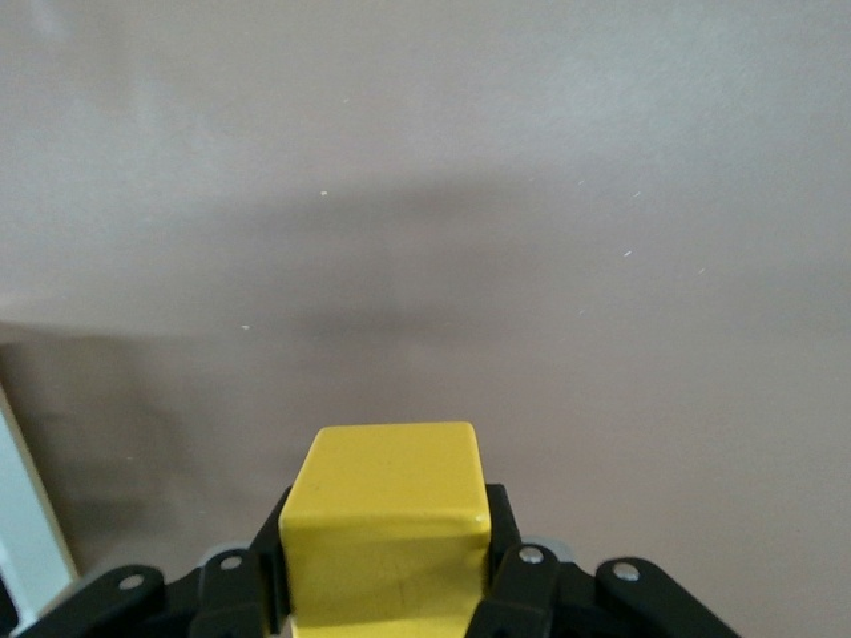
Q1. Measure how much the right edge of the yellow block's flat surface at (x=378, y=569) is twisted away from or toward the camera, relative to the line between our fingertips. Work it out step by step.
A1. Normal (right, down, forward): (-0.04, 0.22, -0.97)
Line between the fingertips: (1.00, -0.01, 0.00)
Result: toward by 2°

